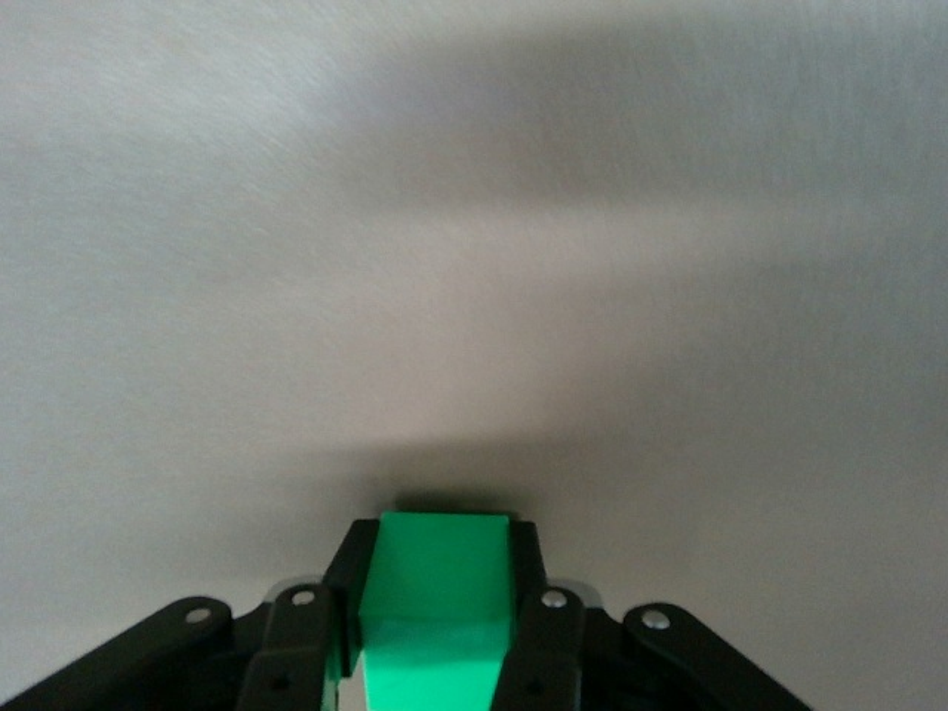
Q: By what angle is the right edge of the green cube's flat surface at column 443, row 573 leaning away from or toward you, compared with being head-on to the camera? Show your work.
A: Normal (right, down, forward): x=0.05, y=-0.85, z=-0.53
Result: 1° away
